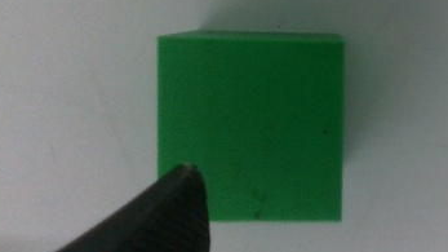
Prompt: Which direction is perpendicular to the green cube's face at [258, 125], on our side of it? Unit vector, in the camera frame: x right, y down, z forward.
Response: [-0.11, 0.15, -0.98]

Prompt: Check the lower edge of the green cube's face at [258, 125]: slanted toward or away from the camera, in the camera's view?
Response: Away

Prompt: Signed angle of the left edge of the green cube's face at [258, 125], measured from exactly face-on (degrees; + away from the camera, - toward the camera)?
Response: 3

